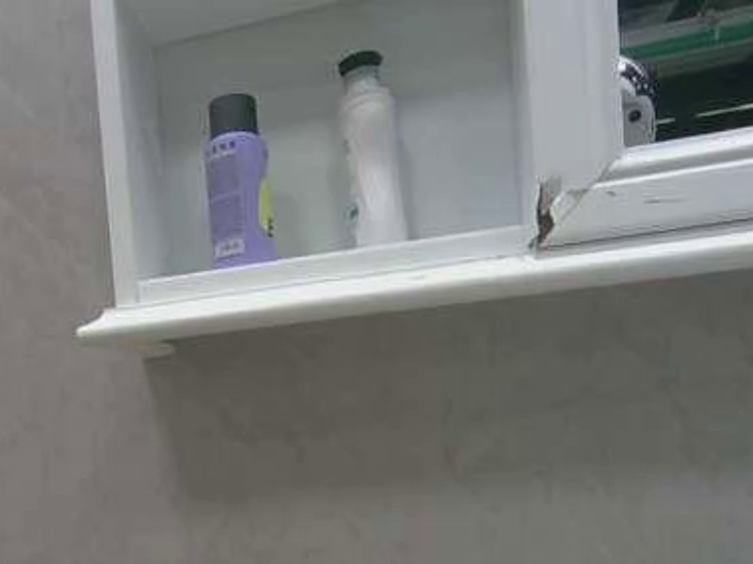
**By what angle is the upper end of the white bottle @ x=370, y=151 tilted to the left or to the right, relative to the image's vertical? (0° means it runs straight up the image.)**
6° left

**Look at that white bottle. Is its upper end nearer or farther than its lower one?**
Farther

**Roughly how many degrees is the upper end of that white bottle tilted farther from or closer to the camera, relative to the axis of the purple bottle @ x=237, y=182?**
1° closer

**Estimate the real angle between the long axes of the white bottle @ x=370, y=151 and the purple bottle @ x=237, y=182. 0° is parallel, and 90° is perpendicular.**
2°

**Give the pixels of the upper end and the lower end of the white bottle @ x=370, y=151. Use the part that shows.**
x=359, y=51 and x=381, y=244

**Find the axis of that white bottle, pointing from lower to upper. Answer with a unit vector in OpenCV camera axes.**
(-0.13, -0.97, 0.20)

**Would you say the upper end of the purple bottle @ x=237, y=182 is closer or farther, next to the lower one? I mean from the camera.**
Farther

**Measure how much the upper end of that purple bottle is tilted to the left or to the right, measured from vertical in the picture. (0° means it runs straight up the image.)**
4° left

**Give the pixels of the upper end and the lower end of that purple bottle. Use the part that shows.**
x=231, y=94 and x=244, y=265

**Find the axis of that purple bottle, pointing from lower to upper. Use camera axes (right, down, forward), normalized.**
(-0.10, -0.97, 0.22)

